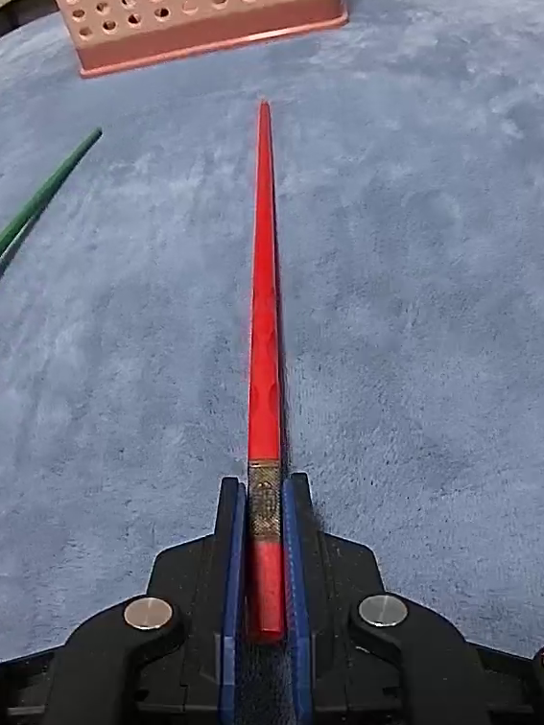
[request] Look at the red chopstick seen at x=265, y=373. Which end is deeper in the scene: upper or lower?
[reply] upper
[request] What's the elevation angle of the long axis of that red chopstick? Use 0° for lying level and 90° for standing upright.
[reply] 3°
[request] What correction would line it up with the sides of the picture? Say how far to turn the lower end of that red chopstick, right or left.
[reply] 0°
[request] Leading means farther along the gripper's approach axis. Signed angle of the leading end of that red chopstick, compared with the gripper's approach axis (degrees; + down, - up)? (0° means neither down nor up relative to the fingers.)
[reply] -31
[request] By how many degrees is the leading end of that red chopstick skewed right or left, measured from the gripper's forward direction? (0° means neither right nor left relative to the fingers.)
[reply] 0°
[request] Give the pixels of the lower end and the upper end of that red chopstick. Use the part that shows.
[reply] x=266, y=644 and x=265, y=102
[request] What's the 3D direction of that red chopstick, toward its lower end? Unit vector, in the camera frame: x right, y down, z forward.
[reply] [0.01, 0.73, -0.68]
